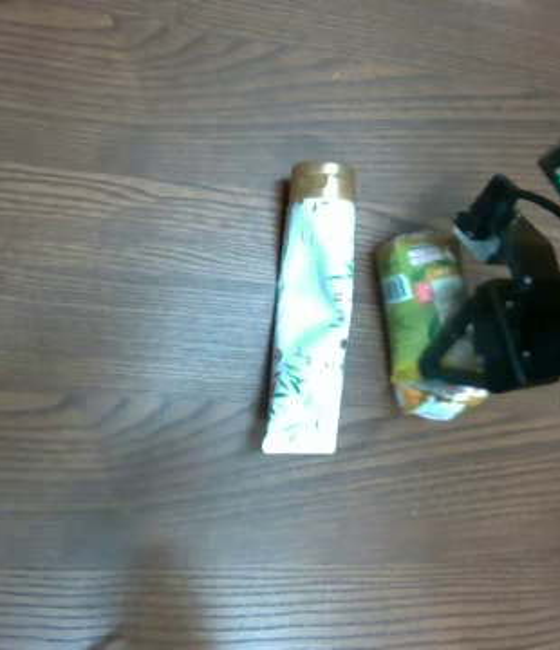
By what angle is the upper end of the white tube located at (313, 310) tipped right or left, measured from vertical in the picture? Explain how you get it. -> Ends: upper (327, 162); lower (298, 456)
Result: 6° right.
